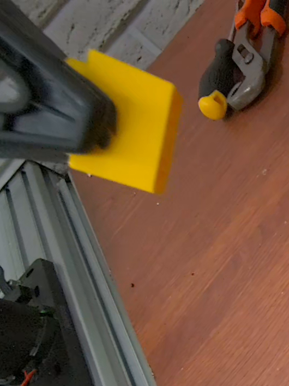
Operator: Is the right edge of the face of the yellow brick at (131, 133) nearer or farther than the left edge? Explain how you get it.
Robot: Normal (right, down, forward): (-0.41, -0.03, -0.91)
Result: Nearer
